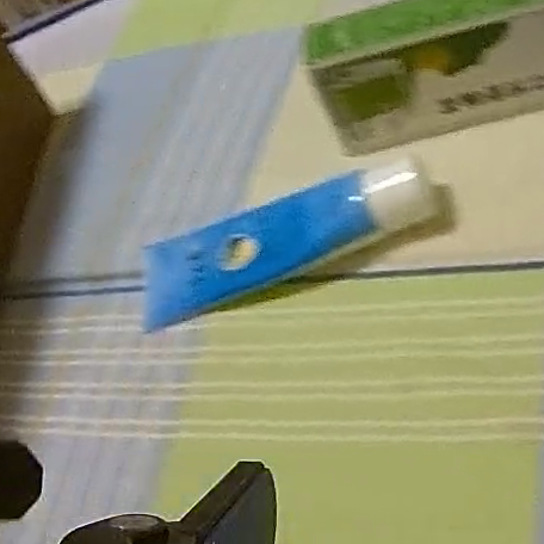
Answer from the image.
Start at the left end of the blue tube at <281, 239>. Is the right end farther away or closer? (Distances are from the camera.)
Closer.
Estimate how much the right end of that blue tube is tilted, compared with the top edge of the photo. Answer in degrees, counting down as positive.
-22
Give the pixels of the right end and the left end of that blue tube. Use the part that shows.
<431, 180> and <133, 301>
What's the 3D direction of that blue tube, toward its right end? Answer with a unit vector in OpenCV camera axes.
x=0.82, y=-0.32, z=-0.48
